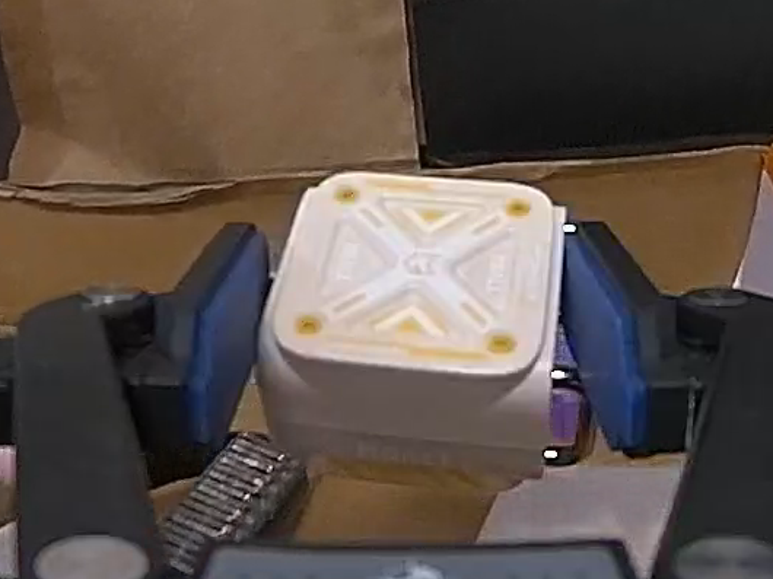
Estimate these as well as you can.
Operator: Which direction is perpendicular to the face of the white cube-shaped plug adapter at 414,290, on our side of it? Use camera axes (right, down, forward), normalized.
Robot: x=0.02, y=-0.57, z=-0.82
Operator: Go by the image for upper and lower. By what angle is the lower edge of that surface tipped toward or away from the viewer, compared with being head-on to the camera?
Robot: 35° toward the viewer
